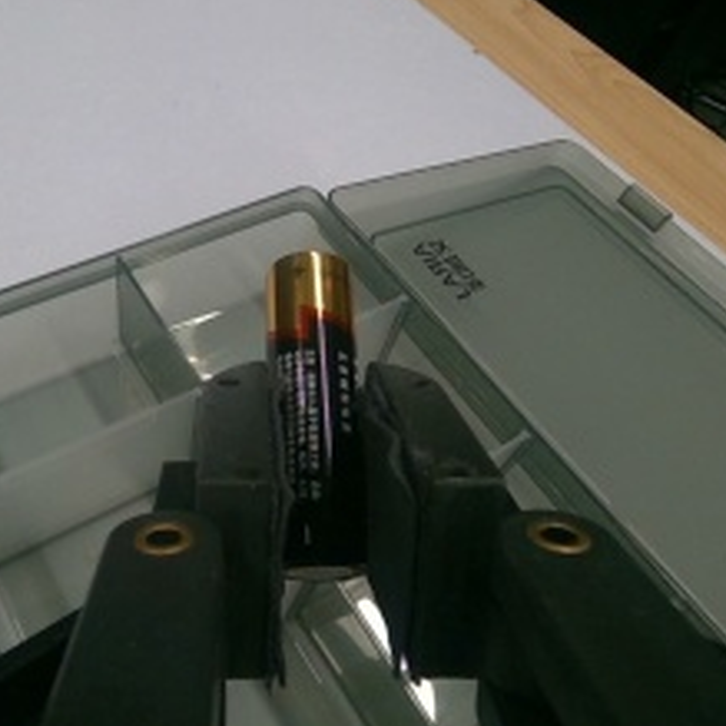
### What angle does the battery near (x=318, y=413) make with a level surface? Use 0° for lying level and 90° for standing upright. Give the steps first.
Ends: lower (x=331, y=578); upper (x=305, y=252)
Axis, upper to lower (right, down, forward): [0.10, 0.96, -0.27]
Up: [0.22, -0.57, -0.79]
Result: 18°

